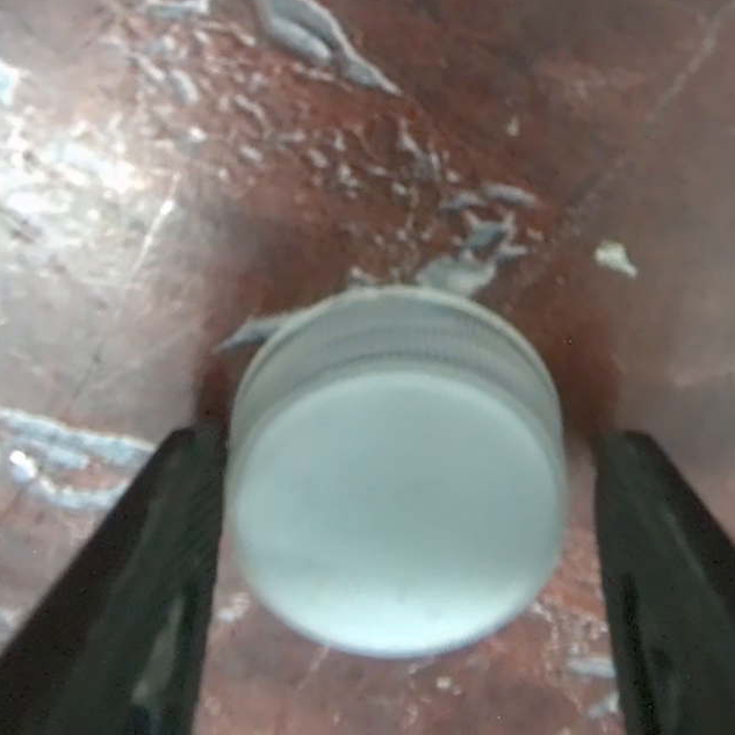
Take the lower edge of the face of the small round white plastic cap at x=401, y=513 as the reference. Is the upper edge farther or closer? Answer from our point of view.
closer
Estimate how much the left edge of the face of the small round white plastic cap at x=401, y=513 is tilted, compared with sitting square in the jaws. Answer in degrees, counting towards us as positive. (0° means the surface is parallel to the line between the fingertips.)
1
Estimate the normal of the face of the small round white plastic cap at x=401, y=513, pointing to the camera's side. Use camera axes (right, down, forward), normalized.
[-0.02, 0.51, -0.86]
